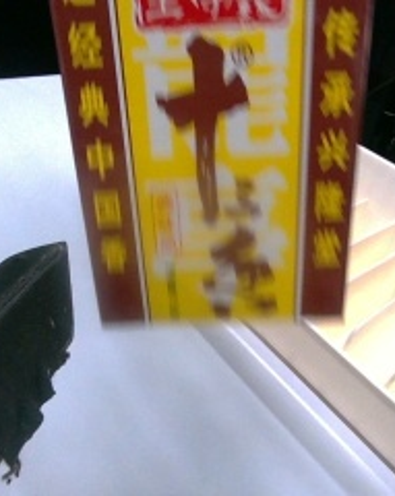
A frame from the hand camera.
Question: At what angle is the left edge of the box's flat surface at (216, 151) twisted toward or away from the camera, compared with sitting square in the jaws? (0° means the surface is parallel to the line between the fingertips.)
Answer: Toward by 1 deg

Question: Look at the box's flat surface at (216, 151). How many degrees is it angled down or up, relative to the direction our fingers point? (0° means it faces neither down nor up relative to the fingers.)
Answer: Down by 3 deg

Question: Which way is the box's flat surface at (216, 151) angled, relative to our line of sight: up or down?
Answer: Down

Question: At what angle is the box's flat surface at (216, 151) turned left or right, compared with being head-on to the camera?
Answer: Right by 2 deg

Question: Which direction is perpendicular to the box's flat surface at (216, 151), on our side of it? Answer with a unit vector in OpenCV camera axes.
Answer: (-0.01, 0.36, -0.93)

